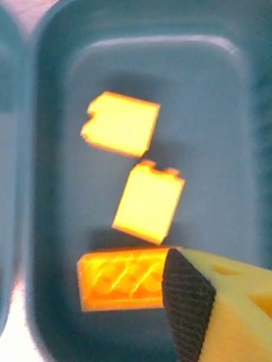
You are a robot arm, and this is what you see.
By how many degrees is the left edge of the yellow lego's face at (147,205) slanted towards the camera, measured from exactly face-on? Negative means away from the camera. 2
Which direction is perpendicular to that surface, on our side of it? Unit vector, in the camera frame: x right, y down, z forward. [0.02, -0.01, -1.00]
